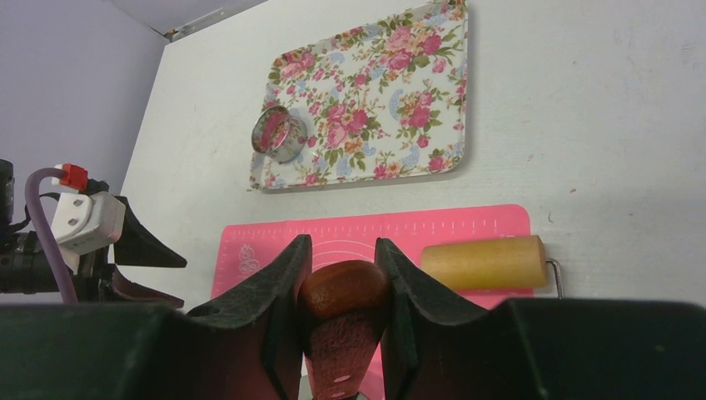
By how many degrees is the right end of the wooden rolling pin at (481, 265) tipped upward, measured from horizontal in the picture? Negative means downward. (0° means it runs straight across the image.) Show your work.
Ends: right (547, 265); left (420, 266)
Result: 0
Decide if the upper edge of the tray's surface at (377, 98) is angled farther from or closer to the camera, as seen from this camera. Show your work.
Normal (right, down, forward): (-0.52, -0.28, -0.81)
Result: farther
